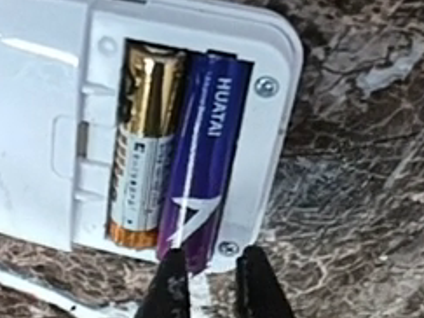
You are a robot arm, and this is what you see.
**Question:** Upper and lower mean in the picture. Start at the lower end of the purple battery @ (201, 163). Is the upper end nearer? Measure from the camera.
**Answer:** yes

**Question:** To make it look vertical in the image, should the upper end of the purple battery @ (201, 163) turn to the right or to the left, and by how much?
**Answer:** turn it 11° left

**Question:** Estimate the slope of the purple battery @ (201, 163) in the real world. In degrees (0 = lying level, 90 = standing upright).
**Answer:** 3°

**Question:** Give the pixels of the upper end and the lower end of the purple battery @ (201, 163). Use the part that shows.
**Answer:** (222, 56) and (179, 271)

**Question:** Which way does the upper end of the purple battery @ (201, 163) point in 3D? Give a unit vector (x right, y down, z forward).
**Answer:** (0.17, -0.84, -0.51)

